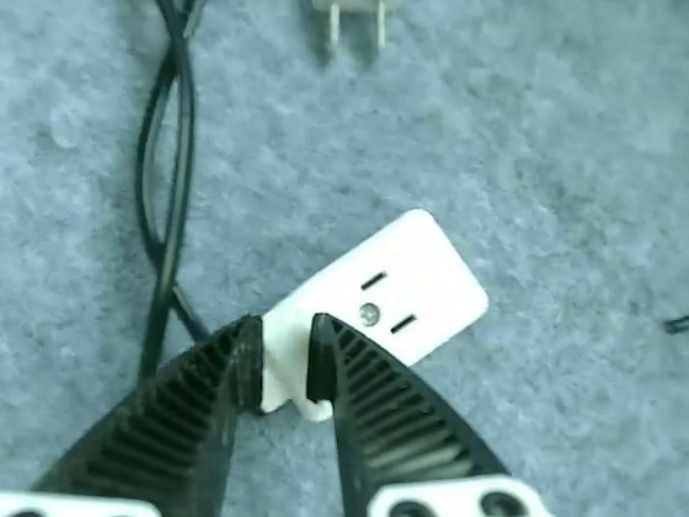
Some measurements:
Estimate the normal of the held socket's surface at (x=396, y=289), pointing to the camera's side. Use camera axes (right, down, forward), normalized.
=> [0.14, -0.04, -0.99]
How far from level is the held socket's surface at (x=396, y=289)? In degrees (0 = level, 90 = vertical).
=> 4°
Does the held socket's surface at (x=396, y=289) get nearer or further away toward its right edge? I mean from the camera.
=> Further away
